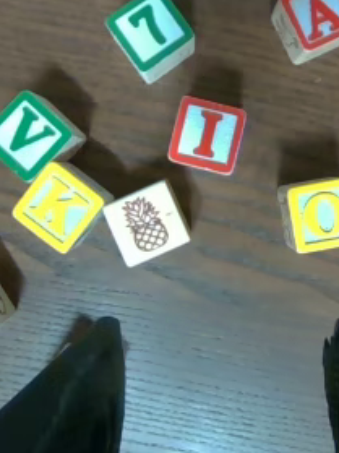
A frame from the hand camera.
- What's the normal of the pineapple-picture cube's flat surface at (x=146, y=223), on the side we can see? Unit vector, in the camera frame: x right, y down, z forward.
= x=-0.04, y=0.11, z=-0.99
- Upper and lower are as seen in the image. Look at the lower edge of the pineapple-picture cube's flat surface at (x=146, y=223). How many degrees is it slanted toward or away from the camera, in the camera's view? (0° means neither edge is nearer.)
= 6 deg away from the camera
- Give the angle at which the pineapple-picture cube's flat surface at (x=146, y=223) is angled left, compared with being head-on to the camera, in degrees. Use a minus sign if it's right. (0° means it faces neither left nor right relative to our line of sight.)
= 5
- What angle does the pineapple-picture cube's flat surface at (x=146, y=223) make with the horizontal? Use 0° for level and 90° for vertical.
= 1 deg
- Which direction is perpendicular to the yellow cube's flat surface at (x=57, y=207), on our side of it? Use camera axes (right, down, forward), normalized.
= x=-0.03, y=0.11, z=-0.99
